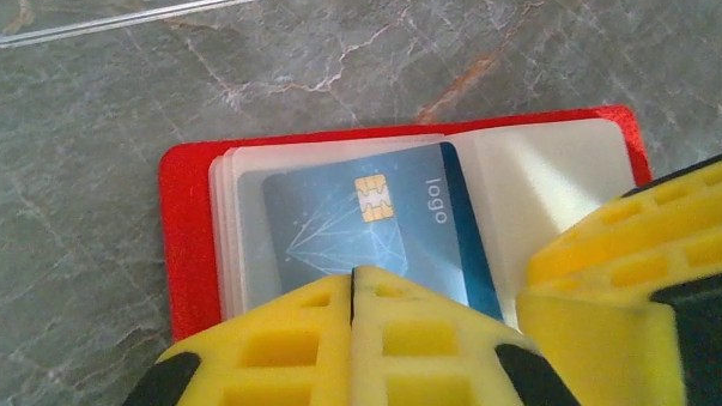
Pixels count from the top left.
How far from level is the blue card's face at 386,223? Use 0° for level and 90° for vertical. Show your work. Normal (right, down, forward): x=0.33, y=-0.10, z=-0.94
Up: x=0.39, y=-0.11, z=-0.91
Result: 4 deg
